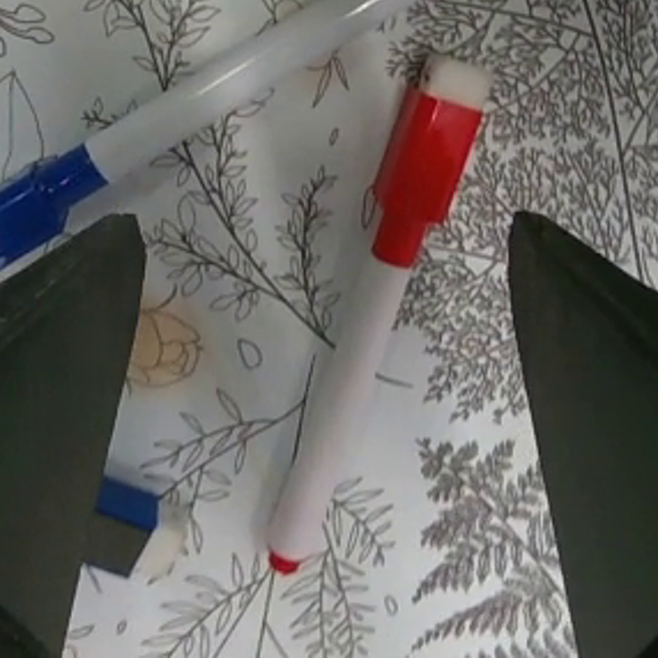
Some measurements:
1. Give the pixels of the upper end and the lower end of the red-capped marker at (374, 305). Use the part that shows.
(458, 61) and (281, 573)
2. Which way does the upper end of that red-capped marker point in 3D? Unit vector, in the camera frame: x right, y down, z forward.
x=0.29, y=-0.85, z=-0.45
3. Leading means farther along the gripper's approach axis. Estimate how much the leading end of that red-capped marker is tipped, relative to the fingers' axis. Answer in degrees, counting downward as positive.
-55
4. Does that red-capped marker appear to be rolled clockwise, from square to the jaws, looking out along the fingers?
Yep
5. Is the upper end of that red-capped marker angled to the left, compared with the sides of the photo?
Nope
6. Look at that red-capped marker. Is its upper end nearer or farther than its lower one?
Nearer
